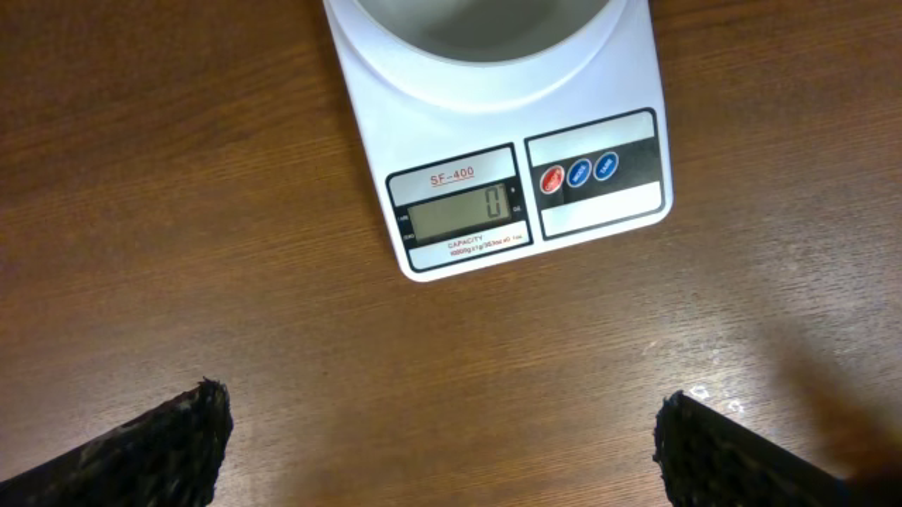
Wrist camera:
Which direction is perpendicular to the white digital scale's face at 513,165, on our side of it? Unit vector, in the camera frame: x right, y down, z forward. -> (0.04, 0.29, -0.96)
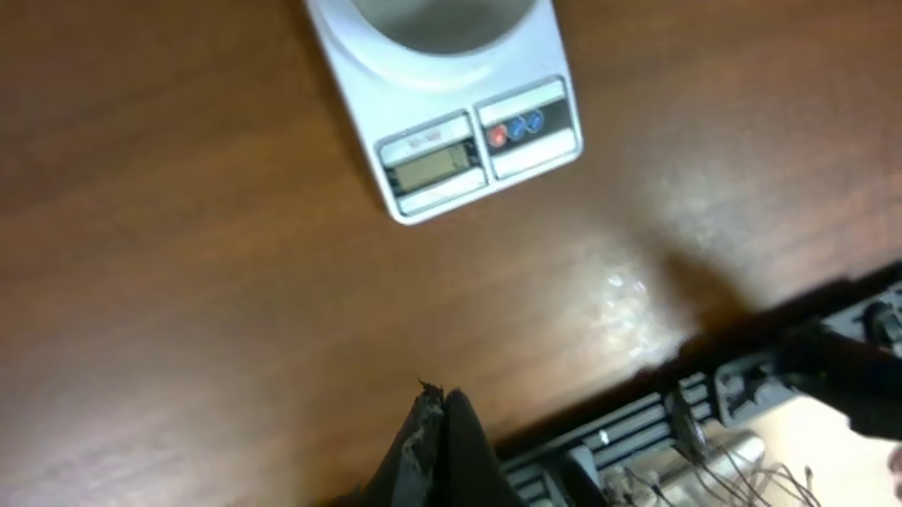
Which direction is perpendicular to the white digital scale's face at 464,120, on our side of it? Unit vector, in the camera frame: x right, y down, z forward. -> (0.24, 0.31, -0.92)
